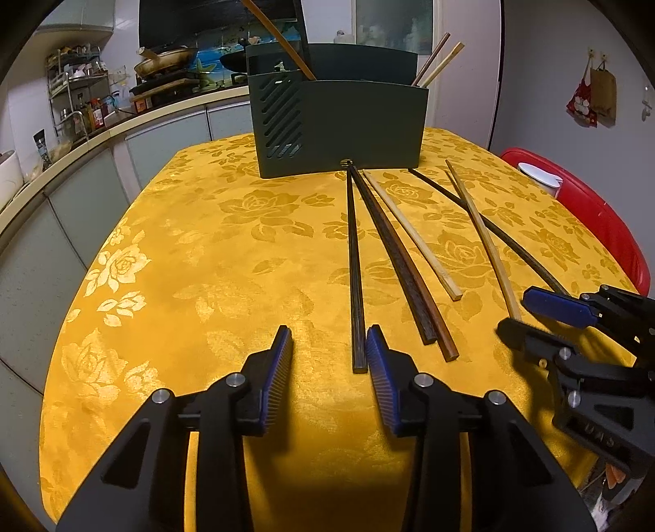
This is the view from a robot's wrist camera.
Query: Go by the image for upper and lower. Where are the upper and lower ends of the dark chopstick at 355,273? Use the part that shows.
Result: 348,174 and 359,373
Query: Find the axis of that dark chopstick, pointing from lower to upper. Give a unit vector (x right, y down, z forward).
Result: (0.04, -0.68, 0.73)
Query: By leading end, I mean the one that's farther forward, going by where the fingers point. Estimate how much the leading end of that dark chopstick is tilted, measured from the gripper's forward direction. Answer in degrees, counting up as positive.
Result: 29
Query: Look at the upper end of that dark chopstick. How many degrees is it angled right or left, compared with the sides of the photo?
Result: 3 deg left
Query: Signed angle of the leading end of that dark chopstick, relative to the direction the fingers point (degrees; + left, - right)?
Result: -3
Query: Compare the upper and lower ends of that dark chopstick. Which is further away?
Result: the upper end
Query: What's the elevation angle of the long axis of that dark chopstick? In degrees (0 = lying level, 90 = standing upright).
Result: 0 deg
